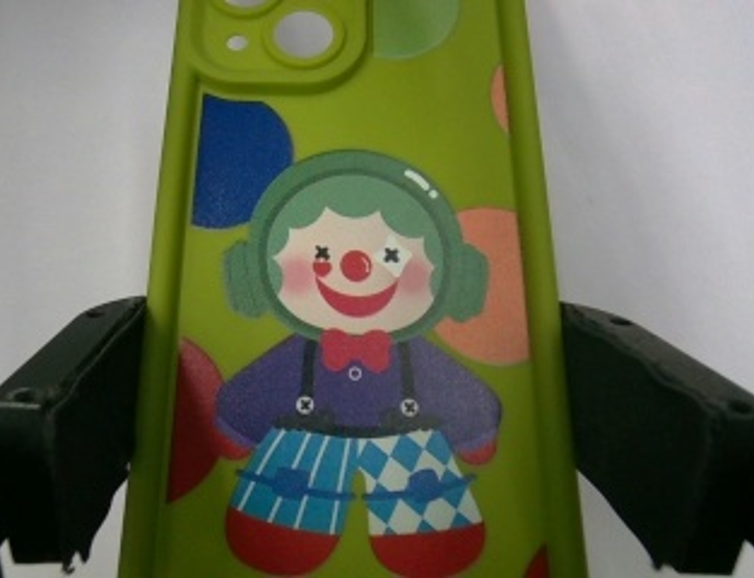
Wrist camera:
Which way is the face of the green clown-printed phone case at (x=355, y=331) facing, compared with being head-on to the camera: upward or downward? upward
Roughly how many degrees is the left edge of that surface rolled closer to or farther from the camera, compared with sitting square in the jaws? farther from the camera by 1 deg
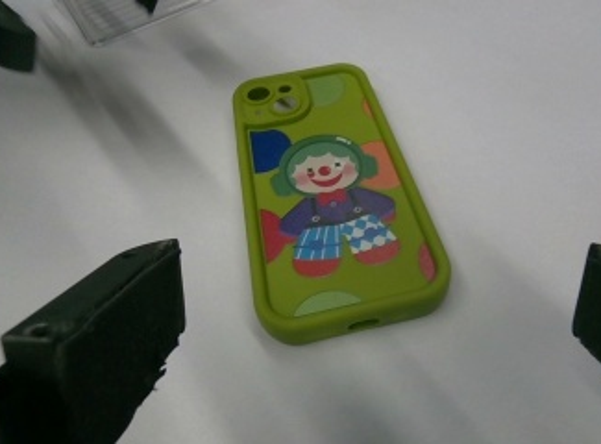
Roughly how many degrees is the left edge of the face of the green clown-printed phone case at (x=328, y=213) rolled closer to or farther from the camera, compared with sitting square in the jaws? farther from the camera by 3 deg
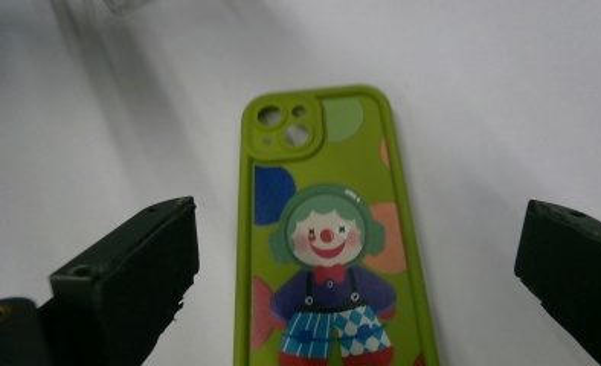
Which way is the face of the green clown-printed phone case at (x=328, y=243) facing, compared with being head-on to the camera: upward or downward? upward
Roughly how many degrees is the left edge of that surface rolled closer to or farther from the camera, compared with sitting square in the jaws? farther from the camera by 4 deg
